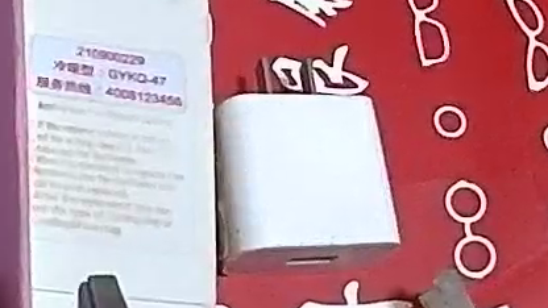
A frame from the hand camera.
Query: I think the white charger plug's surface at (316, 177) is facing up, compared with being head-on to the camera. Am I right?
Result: yes
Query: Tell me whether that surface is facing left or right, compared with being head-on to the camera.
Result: right
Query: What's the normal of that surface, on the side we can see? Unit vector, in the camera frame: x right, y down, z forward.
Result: [0.37, -0.40, -0.84]
